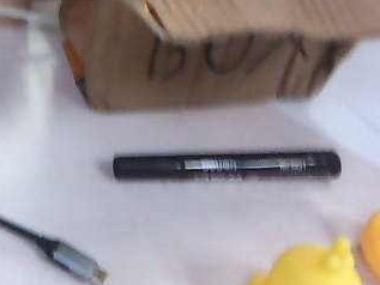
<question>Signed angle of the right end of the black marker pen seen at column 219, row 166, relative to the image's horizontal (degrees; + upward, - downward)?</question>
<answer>1</answer>
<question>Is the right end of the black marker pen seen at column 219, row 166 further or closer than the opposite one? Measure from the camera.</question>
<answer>further</answer>
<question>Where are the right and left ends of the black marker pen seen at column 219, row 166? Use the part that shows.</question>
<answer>column 340, row 164 and column 113, row 168</answer>
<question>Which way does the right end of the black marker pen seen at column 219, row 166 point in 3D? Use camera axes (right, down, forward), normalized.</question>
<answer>[0.92, -0.04, 0.39]</answer>
